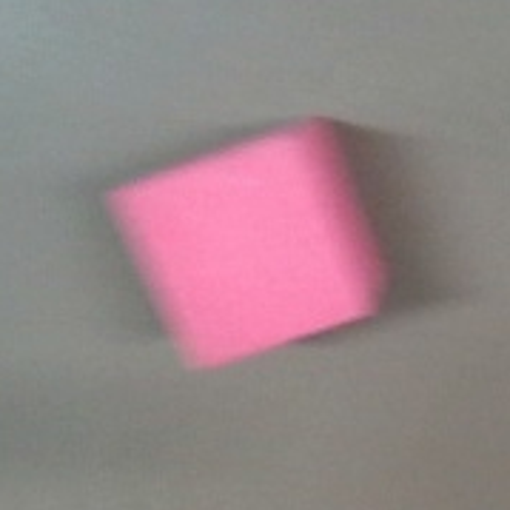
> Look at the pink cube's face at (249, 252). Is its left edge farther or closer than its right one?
Farther.
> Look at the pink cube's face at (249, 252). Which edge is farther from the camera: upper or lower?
The lower edge.
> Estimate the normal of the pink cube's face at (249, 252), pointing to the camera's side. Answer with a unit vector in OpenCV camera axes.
[-0.22, 0.18, -0.96]
